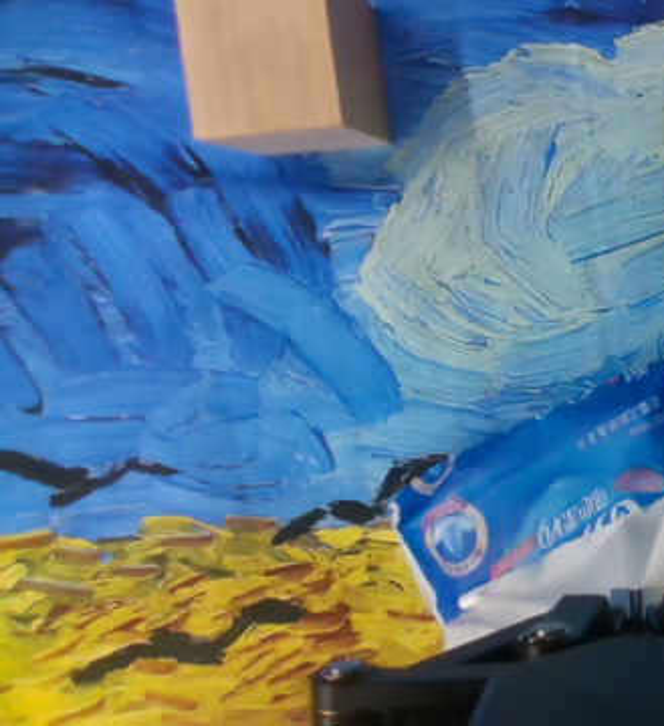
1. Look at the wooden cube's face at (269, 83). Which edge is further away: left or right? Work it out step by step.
Normal (right, down, forward): [-0.37, 0.12, -0.92]
Result: left
